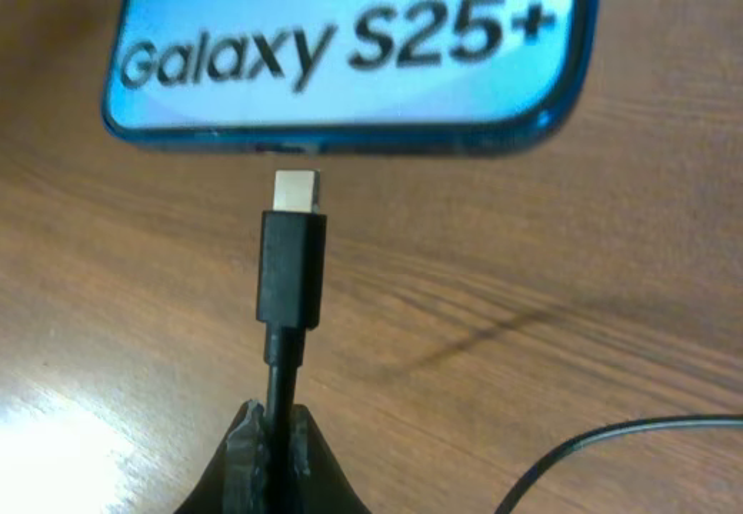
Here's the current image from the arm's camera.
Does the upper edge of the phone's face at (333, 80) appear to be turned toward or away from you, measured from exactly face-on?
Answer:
away
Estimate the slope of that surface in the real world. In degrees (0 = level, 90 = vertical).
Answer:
11 degrees
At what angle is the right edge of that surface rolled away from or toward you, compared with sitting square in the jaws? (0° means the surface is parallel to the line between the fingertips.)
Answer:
toward by 25 degrees
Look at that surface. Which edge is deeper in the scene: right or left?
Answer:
left
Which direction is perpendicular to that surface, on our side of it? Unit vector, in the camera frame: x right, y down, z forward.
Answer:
[-0.25, -0.18, -0.95]
